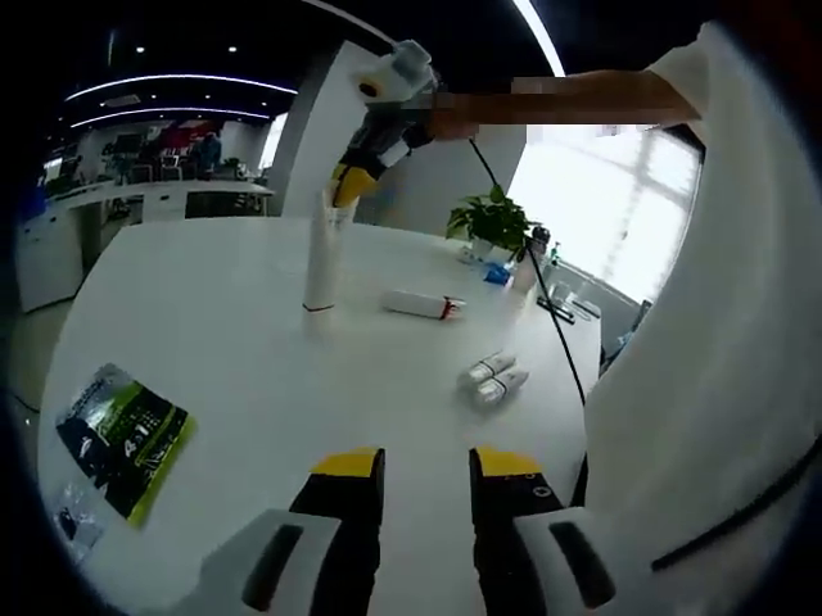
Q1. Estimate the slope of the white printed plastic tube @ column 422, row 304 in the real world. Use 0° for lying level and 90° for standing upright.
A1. 3 deg

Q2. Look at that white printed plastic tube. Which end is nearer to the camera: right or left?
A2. The left end

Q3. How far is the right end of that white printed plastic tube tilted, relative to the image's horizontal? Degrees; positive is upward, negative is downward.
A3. -8

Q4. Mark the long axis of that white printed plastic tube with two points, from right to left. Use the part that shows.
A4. column 463, row 310 and column 381, row 299

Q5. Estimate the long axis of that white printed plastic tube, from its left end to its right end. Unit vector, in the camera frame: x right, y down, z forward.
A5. [0.95, 0.12, 0.30]

